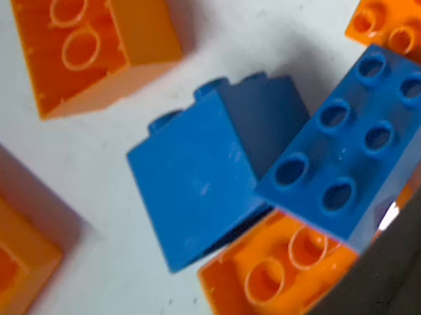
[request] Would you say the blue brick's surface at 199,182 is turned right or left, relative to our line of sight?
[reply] Left
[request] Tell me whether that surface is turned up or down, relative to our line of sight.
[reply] Down
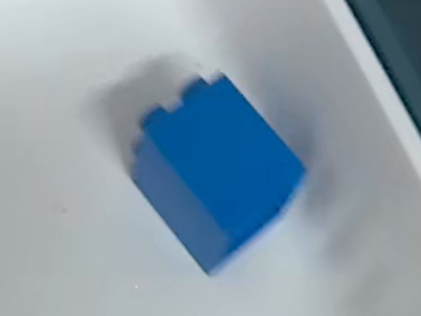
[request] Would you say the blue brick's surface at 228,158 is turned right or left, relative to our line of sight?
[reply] Right
